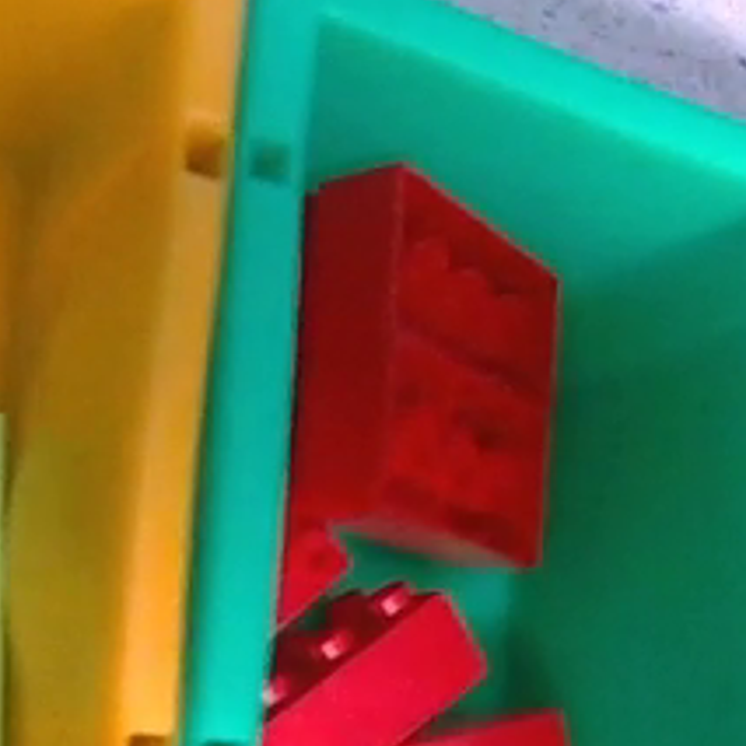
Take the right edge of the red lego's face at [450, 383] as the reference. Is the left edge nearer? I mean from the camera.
Yep
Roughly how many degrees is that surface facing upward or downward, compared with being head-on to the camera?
Up by 4 degrees
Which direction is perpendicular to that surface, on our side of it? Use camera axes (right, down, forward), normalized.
[0.78, -0.05, -0.63]
